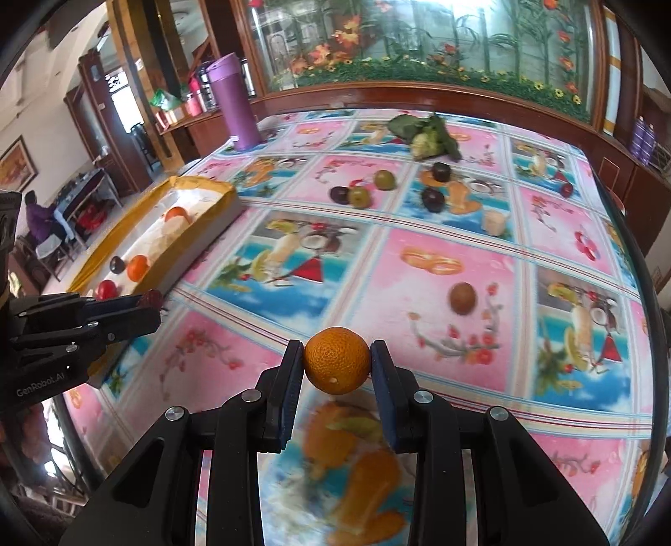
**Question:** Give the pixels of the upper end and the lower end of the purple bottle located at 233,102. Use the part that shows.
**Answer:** 216,59 and 252,147

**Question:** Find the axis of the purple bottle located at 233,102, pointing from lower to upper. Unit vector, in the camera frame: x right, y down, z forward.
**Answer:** x=-0.21, y=-0.64, z=-0.74

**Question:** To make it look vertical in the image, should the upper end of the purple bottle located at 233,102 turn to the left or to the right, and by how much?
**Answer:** turn it 22 deg right

